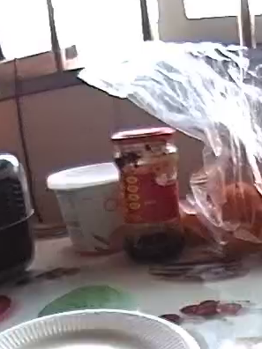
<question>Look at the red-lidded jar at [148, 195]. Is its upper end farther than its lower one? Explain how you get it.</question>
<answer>Ends: upper [142, 128]; lower [155, 262]
Axis, lower to upper (right, down, forward): x=-0.11, y=-0.98, z=-0.19
Result: No</answer>
